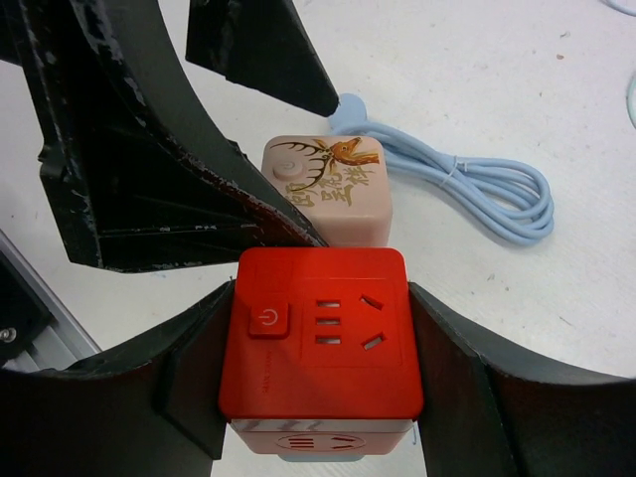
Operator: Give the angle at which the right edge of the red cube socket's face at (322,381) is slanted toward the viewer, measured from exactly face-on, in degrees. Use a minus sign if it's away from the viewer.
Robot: 0
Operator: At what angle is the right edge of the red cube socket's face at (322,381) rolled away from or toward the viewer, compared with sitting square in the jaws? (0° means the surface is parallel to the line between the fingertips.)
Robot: away by 1°
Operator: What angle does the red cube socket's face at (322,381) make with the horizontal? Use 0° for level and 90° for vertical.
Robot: 20°
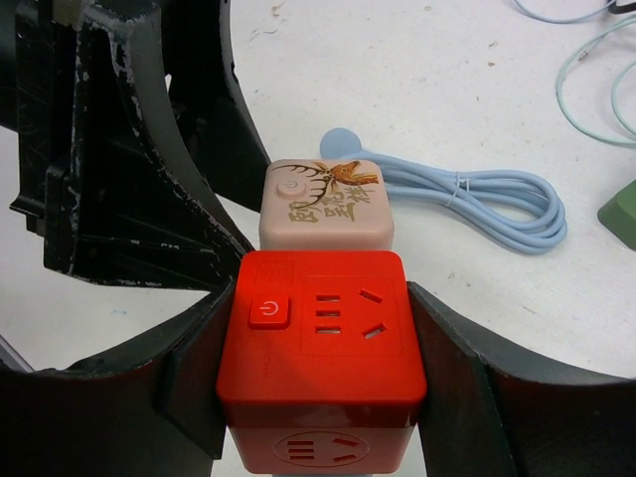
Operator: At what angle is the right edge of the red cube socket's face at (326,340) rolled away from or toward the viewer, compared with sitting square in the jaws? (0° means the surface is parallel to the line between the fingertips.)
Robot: 0°
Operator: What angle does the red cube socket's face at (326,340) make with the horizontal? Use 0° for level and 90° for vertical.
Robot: 23°
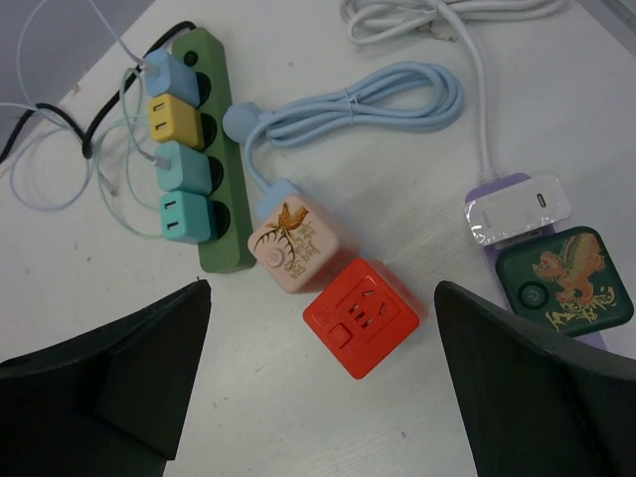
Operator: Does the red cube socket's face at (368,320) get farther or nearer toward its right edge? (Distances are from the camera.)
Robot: nearer
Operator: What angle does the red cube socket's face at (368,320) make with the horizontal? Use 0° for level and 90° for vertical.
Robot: 0°
